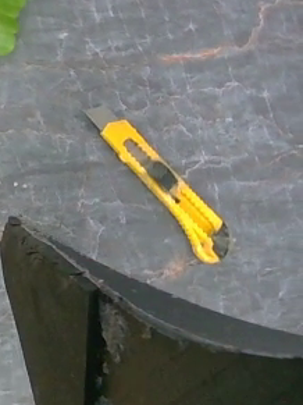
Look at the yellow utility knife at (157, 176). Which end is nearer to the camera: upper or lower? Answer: The upper end.
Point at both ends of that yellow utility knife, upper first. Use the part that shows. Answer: (92, 106) and (230, 254)
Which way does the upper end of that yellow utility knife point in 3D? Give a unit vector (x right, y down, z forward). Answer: x=-0.62, y=-0.75, z=-0.24
